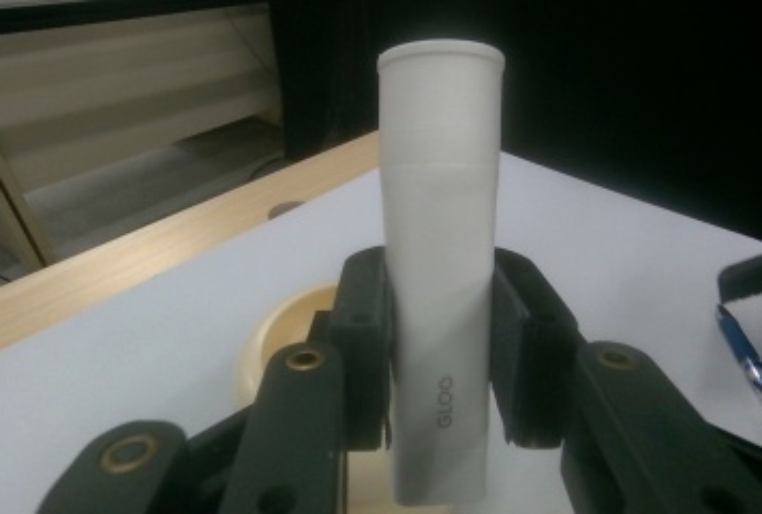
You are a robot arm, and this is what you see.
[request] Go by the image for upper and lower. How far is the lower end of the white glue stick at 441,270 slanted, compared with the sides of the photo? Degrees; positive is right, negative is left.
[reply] 1
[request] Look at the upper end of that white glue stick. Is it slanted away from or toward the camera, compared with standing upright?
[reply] away
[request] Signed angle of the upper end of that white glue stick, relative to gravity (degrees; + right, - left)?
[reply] -11
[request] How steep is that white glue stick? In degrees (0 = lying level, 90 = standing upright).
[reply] 59°
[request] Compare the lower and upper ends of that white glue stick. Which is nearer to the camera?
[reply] upper
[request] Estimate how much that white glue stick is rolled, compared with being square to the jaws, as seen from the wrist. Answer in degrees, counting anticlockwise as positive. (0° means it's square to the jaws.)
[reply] 2
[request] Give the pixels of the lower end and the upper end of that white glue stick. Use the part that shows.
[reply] 443,506 and 438,40
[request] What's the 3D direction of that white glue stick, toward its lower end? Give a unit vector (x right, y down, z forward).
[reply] [0.03, 0.99, 0.14]
